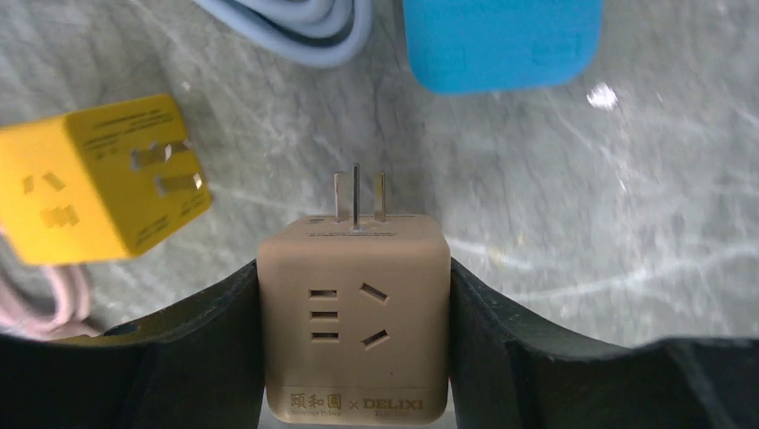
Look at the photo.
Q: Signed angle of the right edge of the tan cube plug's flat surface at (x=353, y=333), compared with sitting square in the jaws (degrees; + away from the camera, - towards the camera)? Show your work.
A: Normal (right, down, forward): (-0.05, 0.10, -0.99)
Line between the fingertips: (1.00, 0.01, 0.00)
Result: -3
